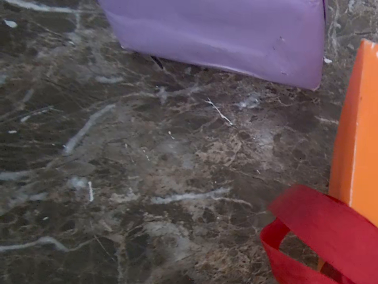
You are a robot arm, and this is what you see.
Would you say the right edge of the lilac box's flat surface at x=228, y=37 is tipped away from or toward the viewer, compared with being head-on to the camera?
Toward the viewer.
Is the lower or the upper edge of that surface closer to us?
The upper edge.
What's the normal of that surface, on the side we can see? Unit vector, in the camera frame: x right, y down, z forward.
(-0.22, 0.85, -0.47)
